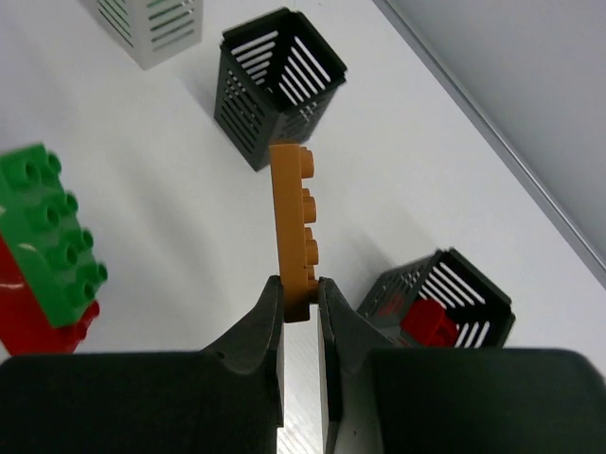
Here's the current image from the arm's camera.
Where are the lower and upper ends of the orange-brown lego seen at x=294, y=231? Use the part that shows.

x=305, y=320 and x=284, y=143

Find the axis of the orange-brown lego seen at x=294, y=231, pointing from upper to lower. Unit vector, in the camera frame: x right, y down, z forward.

[0.11, 0.97, 0.21]

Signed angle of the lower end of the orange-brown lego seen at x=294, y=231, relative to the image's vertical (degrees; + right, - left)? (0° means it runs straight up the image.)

7

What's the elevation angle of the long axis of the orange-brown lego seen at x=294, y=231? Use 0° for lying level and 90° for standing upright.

27 degrees

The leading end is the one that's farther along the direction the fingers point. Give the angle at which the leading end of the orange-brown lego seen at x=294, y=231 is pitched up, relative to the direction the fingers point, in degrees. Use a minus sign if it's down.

54

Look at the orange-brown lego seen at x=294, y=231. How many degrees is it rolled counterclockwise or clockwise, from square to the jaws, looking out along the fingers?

7 degrees counterclockwise

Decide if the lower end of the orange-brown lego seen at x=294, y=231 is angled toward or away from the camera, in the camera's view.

away

